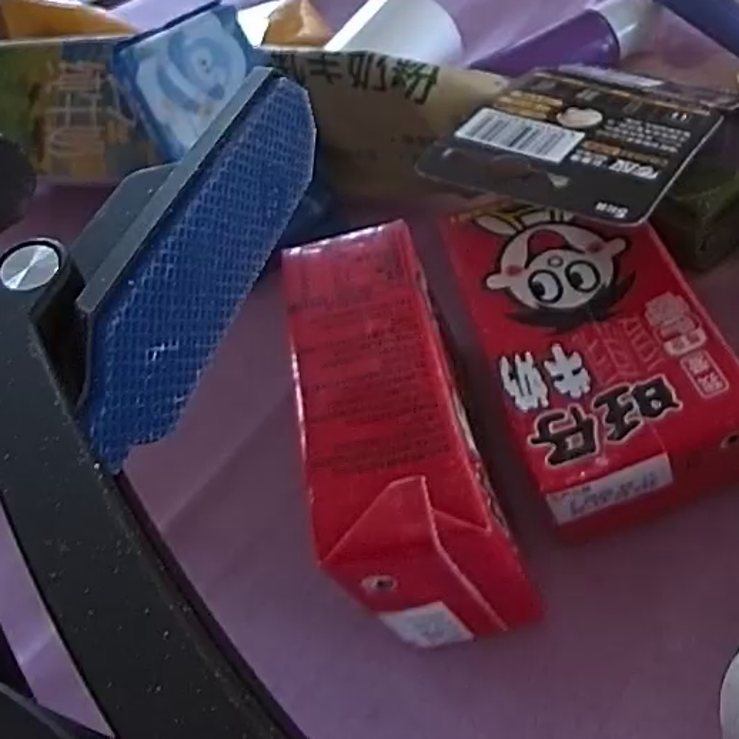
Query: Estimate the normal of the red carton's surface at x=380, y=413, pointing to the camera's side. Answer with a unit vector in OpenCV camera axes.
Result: (-0.28, -0.60, -0.75)
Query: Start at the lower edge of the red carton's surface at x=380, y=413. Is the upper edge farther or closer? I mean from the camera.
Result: Farther
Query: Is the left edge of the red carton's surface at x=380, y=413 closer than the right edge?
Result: No
